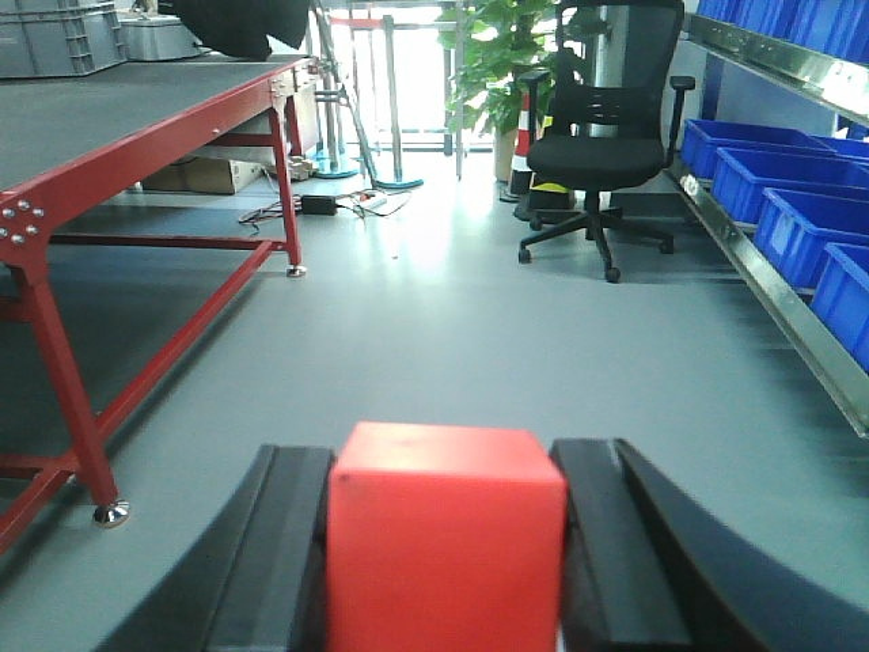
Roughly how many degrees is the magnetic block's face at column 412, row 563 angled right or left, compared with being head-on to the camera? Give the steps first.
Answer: Normal (right, down, forward): (-0.07, 0.12, -0.99)
Result: 6 degrees left.
